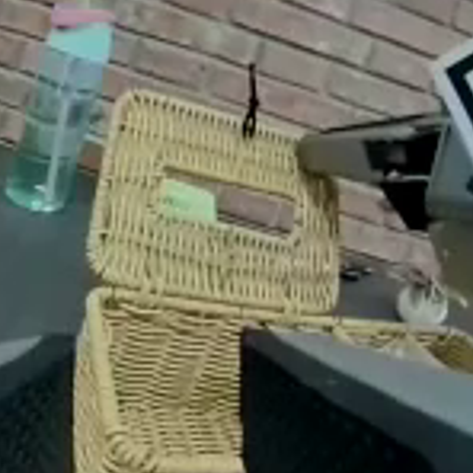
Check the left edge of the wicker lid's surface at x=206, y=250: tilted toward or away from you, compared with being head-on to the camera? Toward
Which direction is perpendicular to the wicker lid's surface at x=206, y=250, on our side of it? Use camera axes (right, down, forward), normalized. [0.38, -0.07, -0.92]
